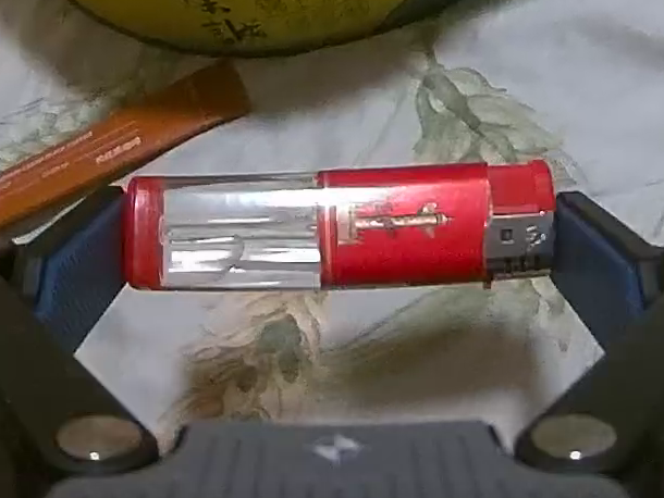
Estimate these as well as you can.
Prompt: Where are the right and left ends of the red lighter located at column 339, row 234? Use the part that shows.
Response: column 555, row 219 and column 122, row 238

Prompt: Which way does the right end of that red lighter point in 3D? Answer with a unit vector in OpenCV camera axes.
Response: (1.00, -0.04, -0.02)

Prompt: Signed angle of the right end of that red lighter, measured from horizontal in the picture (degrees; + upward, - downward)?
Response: 3

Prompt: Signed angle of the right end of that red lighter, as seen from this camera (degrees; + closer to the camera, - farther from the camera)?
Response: 1

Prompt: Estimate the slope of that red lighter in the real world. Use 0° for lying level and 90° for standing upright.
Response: 9°.

